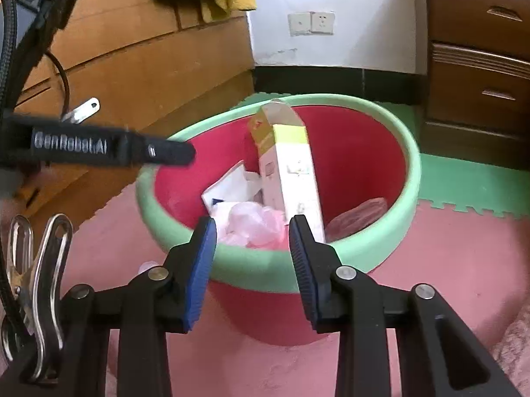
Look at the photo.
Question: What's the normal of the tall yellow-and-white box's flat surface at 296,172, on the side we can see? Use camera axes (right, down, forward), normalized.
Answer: (0.36, -0.19, -0.92)

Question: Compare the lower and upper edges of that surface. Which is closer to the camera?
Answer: The lower edge

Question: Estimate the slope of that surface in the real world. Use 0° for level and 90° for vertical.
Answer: 46 degrees

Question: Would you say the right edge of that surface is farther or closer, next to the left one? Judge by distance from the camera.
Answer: Farther

